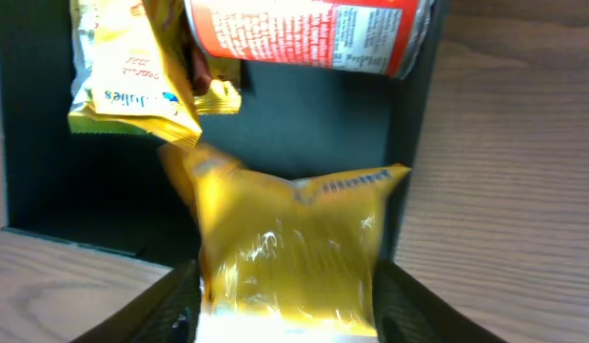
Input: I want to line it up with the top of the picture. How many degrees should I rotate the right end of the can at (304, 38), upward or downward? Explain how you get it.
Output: Ends: right (424, 43); left (187, 34)
Result: Turn it upward by 2 deg
